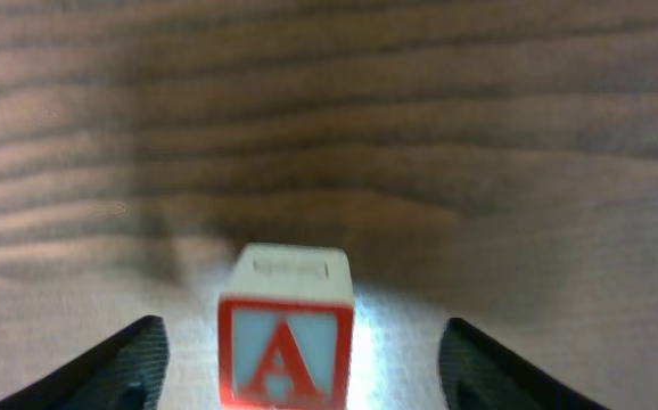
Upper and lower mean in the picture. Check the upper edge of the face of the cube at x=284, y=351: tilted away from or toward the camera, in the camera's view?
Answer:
Toward the camera
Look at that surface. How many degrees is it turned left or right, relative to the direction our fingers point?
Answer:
4° left
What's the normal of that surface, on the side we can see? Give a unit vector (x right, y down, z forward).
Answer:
[0.00, 0.22, -0.98]
